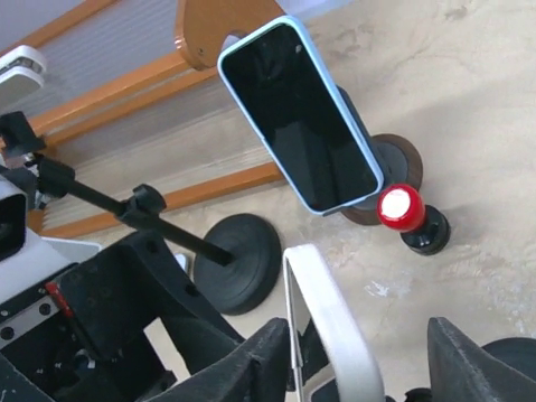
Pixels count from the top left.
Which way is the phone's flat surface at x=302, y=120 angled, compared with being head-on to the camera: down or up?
Down

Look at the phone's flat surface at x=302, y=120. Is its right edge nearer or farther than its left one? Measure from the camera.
Nearer

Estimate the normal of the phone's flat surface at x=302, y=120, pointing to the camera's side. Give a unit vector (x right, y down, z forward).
(-0.34, 0.51, -0.79)

